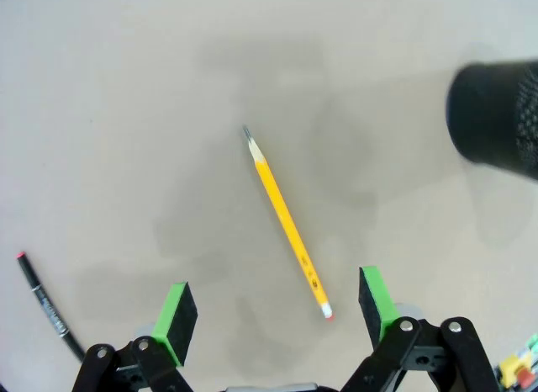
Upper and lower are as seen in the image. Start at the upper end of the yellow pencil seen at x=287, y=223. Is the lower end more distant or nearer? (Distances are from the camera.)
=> More distant.
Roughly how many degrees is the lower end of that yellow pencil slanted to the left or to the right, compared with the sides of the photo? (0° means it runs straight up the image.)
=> 24° to the right.
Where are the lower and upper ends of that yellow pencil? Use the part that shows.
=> x=330, y=319 and x=244, y=127
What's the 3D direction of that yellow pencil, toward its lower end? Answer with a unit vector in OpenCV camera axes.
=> [0.40, 0.87, 0.27]
